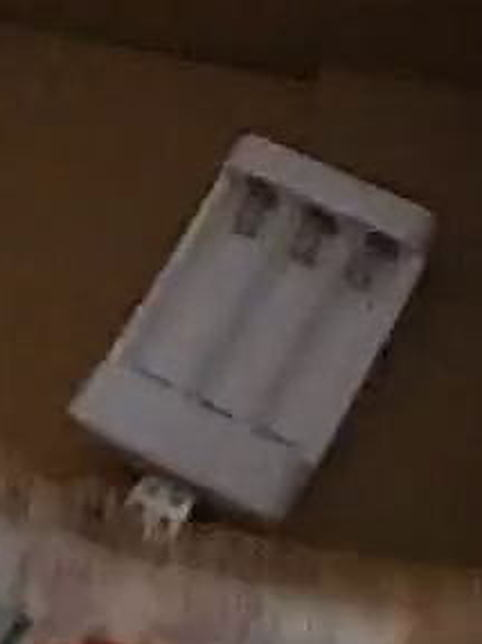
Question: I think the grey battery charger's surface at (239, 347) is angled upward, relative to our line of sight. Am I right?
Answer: yes

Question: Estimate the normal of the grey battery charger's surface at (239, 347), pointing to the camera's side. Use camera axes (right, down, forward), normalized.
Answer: (-0.09, -0.23, -0.97)

